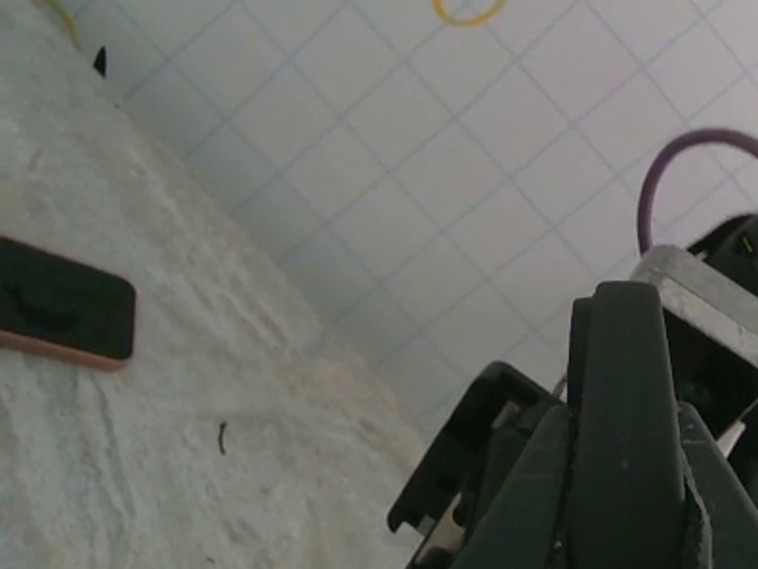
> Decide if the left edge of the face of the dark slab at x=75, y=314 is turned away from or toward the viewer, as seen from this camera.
toward
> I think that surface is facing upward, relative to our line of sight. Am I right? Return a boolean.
true
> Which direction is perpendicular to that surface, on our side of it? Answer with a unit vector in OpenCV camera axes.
(0.68, -0.55, -0.48)
